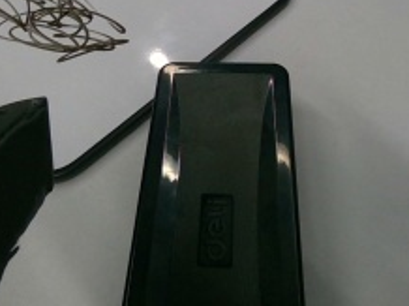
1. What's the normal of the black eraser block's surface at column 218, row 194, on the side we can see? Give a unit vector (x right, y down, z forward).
[-0.07, -0.43, -0.90]
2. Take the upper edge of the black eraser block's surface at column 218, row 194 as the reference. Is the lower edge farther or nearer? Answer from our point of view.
nearer
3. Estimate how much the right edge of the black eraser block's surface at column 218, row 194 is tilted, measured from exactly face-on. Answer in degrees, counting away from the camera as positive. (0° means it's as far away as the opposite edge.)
-2
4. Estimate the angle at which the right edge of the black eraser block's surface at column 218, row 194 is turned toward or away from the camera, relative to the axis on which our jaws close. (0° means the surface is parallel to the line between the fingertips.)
toward by 4°
